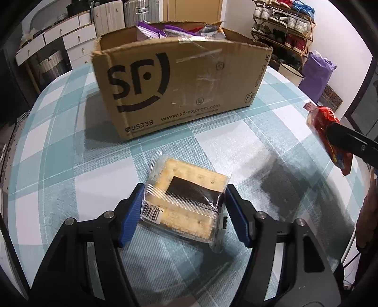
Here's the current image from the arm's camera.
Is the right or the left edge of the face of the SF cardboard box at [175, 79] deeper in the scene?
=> Right
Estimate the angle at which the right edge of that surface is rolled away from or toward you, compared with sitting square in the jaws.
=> Away by 24 deg
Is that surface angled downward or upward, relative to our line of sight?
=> Down
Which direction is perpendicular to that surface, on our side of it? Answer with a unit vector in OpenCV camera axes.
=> (0.41, 0.78, -0.46)
